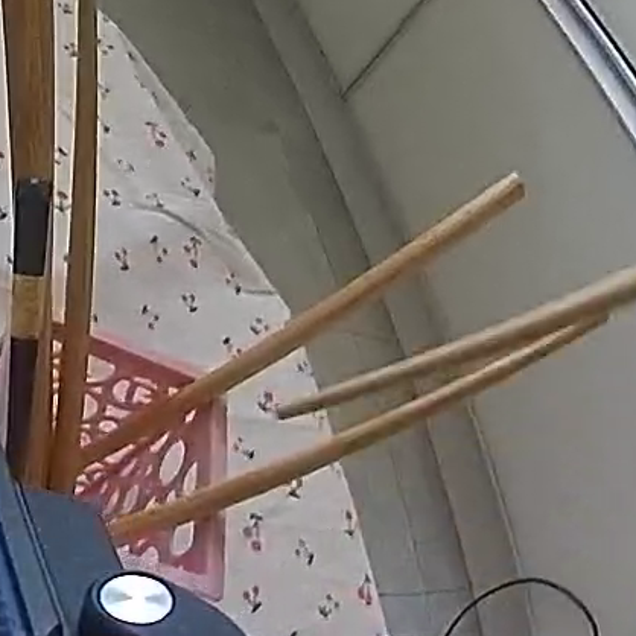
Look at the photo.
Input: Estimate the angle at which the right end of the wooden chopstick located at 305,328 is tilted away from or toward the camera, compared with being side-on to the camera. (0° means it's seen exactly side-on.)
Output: away by 1°
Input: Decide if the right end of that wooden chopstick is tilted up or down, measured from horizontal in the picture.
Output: up
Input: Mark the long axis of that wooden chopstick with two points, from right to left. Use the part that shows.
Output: 520,178 and 76,461
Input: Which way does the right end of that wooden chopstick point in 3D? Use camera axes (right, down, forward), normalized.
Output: x=0.86, y=-0.52, z=0.03
